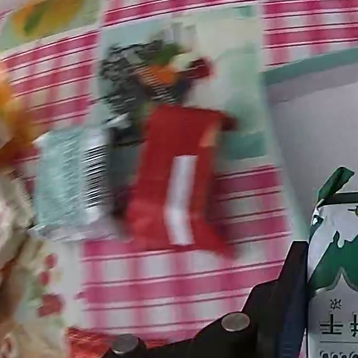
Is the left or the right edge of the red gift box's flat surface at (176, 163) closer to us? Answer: Right
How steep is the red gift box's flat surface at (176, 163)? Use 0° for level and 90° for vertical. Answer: 3 degrees
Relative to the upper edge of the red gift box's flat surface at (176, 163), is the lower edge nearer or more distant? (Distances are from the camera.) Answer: Nearer
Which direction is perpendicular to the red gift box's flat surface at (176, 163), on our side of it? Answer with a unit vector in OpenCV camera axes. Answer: (-0.26, -0.41, -0.87)
